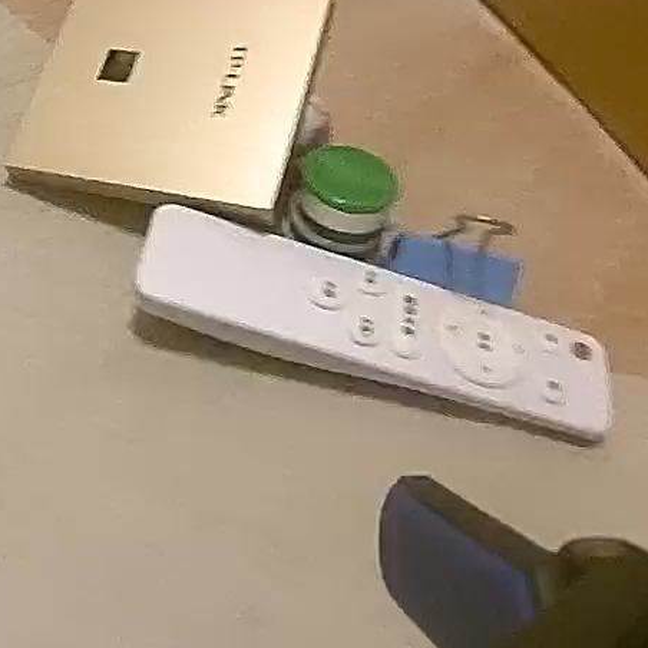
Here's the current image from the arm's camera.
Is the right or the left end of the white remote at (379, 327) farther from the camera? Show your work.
Ends: left (139, 253); right (617, 400)
Axis, right to left (right, down, forward): [-0.94, -0.29, -0.17]
Result: right
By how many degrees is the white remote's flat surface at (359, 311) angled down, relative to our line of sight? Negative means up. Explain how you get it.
Normal (right, down, forward): [0.32, -0.57, -0.75]
Result: -38
